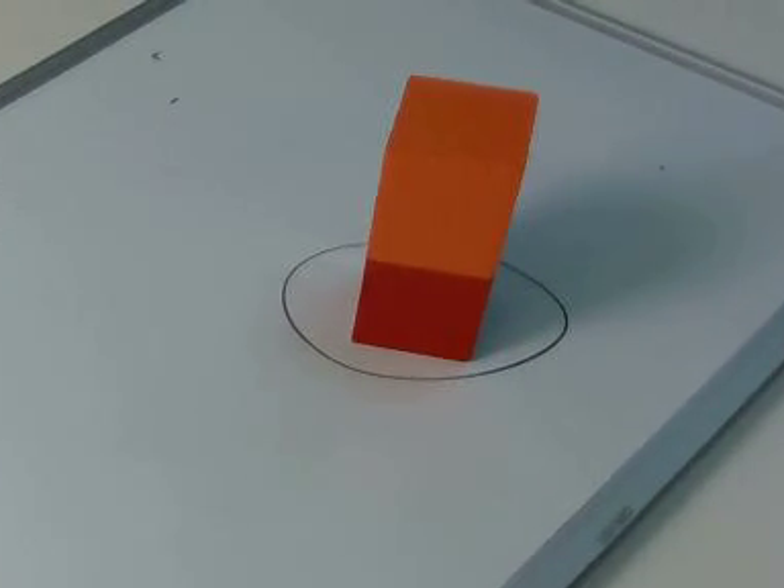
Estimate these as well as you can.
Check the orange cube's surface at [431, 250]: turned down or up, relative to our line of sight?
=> down
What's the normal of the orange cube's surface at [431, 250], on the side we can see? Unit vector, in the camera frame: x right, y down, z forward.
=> (-0.15, 0.66, -0.73)
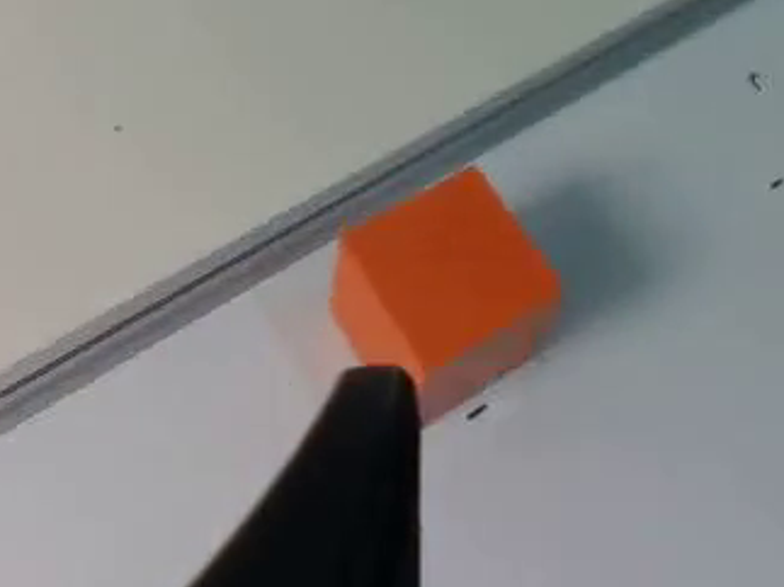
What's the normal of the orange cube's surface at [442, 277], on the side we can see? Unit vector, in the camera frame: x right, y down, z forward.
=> (0.09, -0.44, -0.90)
